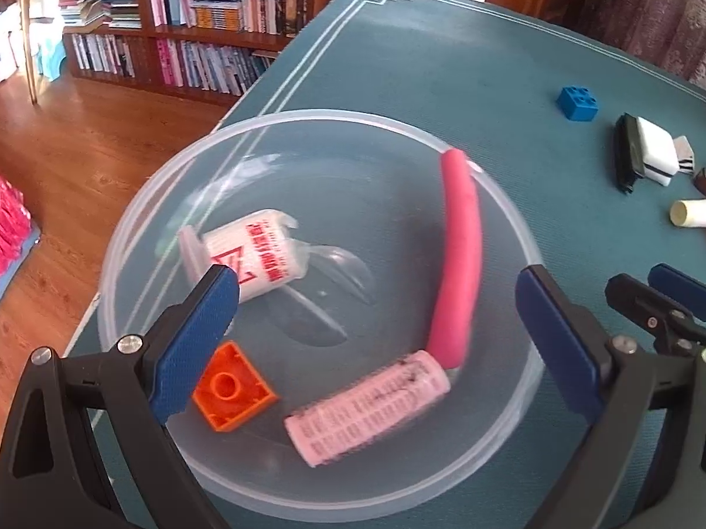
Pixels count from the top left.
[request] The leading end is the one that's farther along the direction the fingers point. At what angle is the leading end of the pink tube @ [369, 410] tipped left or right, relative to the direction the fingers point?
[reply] 60 deg right.
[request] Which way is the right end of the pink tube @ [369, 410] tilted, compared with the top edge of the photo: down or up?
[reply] Up.
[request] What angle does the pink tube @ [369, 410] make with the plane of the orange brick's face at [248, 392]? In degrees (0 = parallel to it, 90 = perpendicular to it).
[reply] 3 deg.
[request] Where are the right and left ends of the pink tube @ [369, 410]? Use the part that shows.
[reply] [440, 364] and [295, 449]
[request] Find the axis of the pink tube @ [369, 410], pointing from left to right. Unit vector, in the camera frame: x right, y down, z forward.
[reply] [0.86, -0.45, 0.26]
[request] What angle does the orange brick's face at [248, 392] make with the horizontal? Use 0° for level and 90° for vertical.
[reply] 2 deg.
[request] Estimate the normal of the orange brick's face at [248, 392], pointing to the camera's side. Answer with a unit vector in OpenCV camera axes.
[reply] [0.10, -0.45, -0.89]
